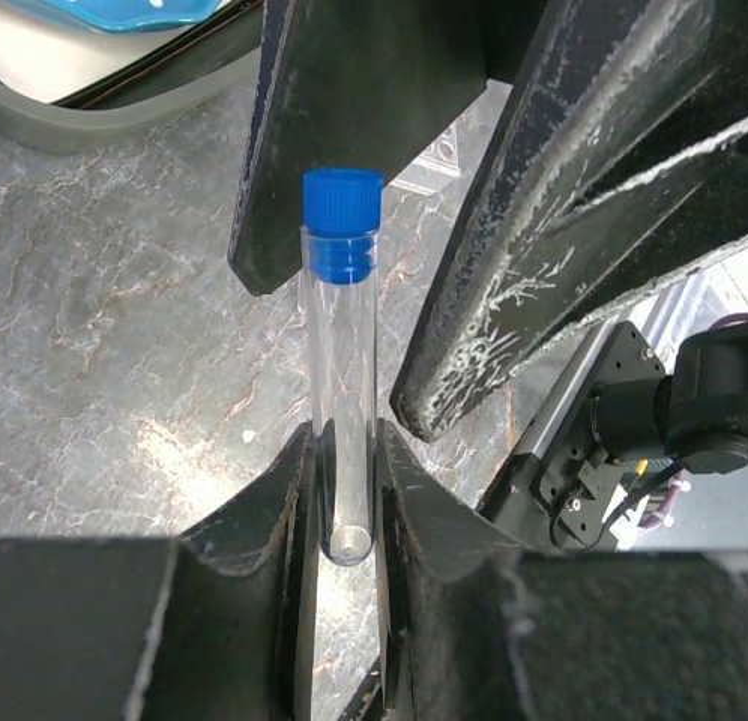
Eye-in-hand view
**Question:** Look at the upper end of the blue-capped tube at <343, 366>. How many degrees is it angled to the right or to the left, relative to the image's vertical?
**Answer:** 1° left

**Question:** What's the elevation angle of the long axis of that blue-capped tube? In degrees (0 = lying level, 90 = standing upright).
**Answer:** 35°

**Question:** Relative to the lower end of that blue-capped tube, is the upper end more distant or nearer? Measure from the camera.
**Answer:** nearer

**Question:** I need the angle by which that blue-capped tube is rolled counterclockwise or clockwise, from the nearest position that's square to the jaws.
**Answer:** 0°

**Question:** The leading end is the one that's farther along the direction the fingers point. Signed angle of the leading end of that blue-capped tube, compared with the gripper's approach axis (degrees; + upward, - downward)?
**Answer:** 69

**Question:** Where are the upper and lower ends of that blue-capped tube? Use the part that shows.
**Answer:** <338, 168> and <347, 565>

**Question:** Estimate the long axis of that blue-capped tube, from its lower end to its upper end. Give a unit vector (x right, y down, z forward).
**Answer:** x=0.01, y=-0.87, z=-0.49

